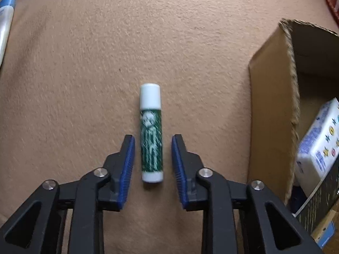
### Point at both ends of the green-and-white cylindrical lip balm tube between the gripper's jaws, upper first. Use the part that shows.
(150, 83) and (152, 183)

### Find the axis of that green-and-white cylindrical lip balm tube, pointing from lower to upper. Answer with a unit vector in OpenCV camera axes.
[-0.03, -1.00, 0.07]

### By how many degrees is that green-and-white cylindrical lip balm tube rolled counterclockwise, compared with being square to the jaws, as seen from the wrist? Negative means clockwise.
1

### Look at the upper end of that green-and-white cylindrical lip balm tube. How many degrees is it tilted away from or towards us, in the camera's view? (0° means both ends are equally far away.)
Away by 2°.

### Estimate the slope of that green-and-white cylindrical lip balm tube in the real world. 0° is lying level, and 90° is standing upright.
2°.

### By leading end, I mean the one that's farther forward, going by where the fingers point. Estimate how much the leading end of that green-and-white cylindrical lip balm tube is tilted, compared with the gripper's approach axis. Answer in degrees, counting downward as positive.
-60

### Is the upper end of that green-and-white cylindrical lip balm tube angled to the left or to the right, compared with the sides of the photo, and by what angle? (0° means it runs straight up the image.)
Left by 1°.

